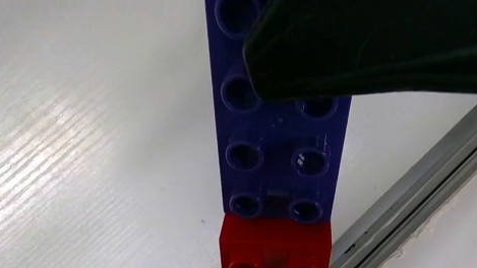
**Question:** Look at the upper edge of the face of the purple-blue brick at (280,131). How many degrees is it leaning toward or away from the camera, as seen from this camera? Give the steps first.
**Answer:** Normal (right, down, forward): x=-0.13, y=0.44, z=-0.89
Result: 26° toward

